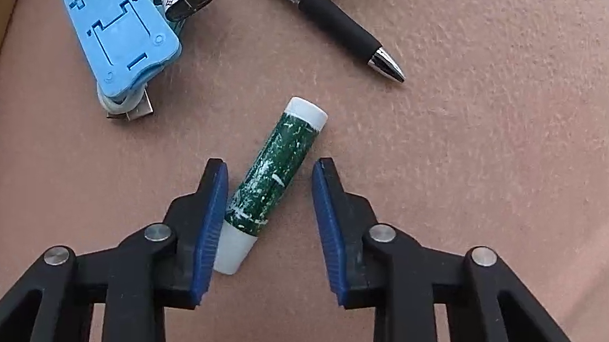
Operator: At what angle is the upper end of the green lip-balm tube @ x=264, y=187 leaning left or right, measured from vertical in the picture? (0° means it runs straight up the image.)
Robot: right by 29°
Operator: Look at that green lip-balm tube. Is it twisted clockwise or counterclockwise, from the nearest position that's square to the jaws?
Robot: clockwise
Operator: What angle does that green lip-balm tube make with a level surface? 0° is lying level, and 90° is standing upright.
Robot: 1°
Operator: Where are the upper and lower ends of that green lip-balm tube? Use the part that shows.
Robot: x=310, y=102 and x=215, y=270
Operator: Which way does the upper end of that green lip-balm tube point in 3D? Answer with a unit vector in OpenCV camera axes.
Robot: [0.47, -0.88, 0.02]
